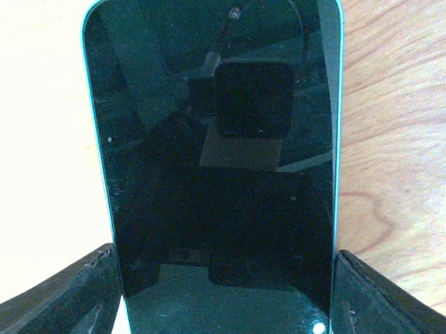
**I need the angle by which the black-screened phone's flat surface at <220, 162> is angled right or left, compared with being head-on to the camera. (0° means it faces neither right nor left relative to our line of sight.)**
left by 4°

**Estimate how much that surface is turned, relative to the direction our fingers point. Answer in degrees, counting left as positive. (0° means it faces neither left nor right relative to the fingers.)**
2

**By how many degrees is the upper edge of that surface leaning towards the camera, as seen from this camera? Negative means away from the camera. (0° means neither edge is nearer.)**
9

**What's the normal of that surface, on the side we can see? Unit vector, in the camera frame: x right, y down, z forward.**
x=-0.06, y=0.16, z=-0.98

